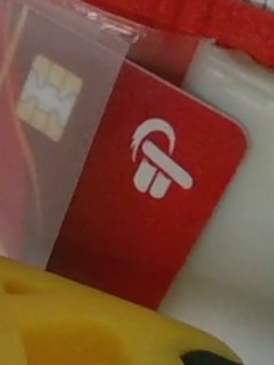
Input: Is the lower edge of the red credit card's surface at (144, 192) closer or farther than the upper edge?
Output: farther
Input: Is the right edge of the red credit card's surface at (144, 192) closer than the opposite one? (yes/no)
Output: yes
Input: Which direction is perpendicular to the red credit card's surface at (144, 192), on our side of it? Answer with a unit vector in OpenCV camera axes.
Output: [-0.37, 0.41, -0.84]
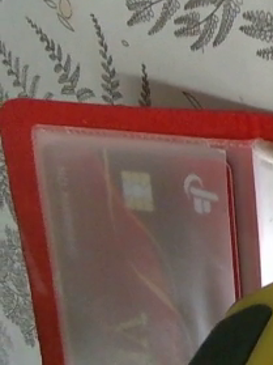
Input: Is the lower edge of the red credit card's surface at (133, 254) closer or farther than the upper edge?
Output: farther
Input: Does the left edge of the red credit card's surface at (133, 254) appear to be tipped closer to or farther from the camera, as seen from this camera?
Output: farther from the camera
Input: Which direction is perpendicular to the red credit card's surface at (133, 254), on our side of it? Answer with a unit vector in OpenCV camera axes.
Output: [-0.62, 0.41, -0.67]
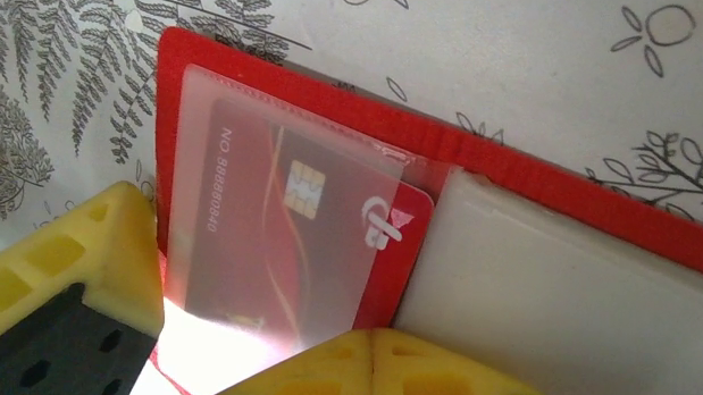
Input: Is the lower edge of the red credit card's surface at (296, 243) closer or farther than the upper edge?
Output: farther
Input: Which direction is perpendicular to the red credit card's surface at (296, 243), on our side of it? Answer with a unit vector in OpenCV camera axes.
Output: [-0.51, 0.27, -0.82]
